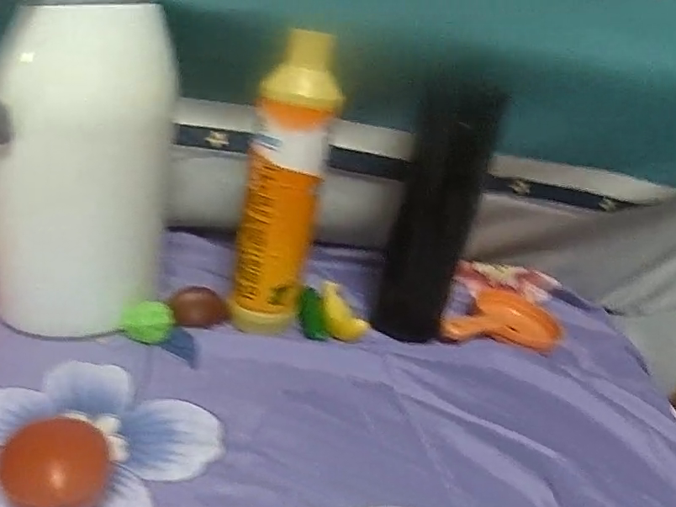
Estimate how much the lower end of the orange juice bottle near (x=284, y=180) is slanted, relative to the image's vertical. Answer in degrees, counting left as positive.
11

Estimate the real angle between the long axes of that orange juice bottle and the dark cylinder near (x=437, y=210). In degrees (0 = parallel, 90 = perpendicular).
2 degrees

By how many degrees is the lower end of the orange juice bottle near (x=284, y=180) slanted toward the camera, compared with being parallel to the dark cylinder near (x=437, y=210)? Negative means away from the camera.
1

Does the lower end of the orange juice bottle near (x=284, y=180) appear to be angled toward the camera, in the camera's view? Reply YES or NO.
NO

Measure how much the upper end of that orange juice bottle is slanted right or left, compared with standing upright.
right by 1 degree

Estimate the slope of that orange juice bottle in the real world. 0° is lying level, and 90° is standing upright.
86 degrees

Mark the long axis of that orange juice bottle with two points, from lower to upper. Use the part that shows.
(x=254, y=332) and (x=315, y=32)

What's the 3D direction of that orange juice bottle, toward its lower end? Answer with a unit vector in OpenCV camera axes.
[-0.23, 0.91, 0.34]

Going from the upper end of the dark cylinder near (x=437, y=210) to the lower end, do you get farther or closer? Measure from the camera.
farther

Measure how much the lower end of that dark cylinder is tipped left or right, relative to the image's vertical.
left by 16 degrees

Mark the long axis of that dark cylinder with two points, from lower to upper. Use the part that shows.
(x=399, y=340) and (x=472, y=82)

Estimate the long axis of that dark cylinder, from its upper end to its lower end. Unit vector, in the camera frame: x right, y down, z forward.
[-0.20, 0.91, 0.36]

